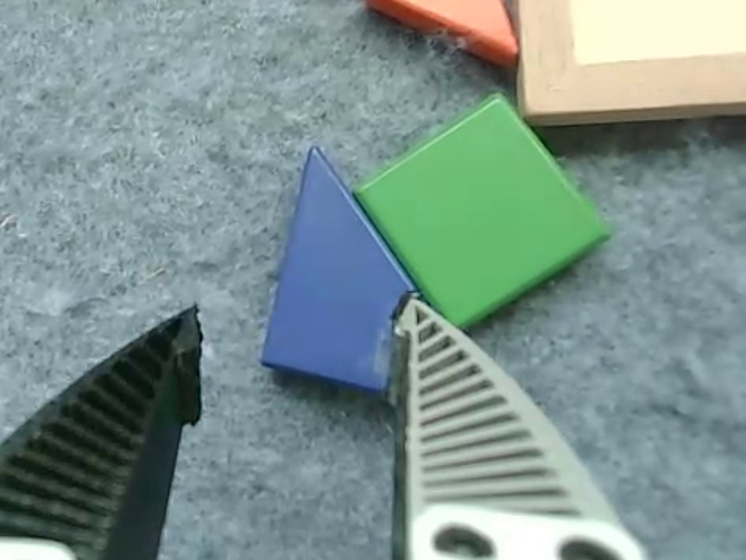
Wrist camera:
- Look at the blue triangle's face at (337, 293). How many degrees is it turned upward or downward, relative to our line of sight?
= Upward by 4 deg.
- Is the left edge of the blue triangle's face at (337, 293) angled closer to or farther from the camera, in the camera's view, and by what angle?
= Farther from the camera by 7 deg.
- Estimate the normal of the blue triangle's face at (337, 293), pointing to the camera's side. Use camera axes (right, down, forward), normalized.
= (-0.08, -0.08, -0.99)
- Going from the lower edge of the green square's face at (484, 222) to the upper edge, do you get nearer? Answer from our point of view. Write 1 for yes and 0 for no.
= 0
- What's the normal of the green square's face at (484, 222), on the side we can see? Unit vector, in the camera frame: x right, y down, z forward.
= (-0.03, -0.10, -0.99)
